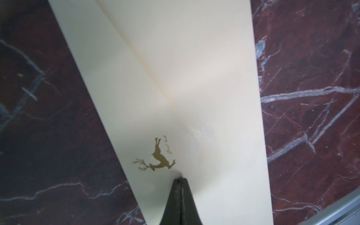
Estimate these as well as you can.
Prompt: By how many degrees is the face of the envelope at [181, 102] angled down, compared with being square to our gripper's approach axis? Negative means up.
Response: -14

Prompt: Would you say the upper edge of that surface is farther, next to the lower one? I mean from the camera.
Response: no

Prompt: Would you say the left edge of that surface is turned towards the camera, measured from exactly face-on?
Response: yes

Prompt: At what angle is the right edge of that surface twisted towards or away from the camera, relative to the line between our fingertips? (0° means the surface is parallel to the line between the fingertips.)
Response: 8° away

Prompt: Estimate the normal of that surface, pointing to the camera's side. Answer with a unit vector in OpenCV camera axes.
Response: x=0.14, y=0.22, z=-0.96

